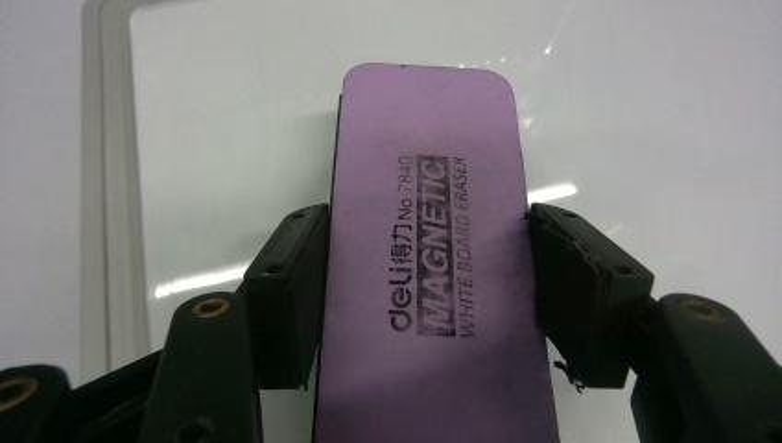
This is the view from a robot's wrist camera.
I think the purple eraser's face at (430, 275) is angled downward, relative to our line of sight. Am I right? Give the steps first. Normal (right, down, forward): (0.06, -0.39, -0.92)
Result: no
